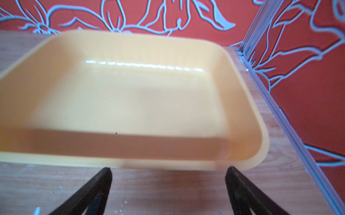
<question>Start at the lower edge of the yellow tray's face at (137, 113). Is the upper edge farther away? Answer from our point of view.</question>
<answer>yes</answer>
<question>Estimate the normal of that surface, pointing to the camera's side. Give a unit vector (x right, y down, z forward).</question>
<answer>(0.10, -0.58, -0.81)</answer>
